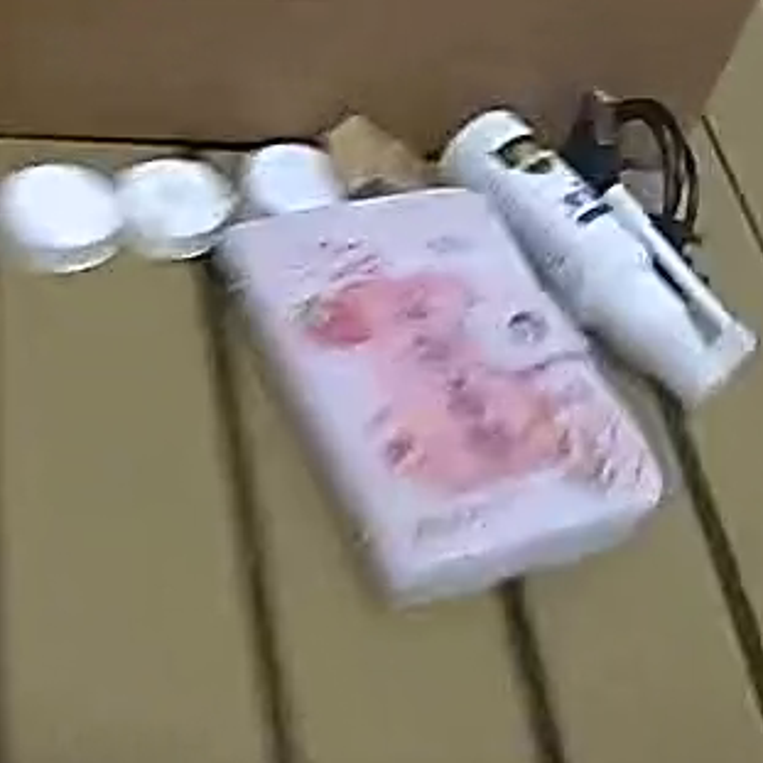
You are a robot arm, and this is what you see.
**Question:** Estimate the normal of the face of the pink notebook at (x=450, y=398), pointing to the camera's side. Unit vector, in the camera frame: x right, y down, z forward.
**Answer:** (0.23, -0.60, -0.76)

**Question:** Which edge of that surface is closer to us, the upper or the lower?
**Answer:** Lower

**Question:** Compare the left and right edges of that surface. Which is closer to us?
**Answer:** Left

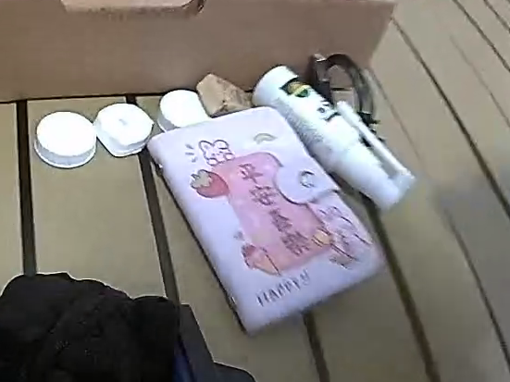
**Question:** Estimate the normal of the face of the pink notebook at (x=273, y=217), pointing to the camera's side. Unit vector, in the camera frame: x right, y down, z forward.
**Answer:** (0.26, -0.58, -0.77)

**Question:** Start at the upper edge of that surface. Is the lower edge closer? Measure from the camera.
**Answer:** Yes

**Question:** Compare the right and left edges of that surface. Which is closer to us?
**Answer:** Left

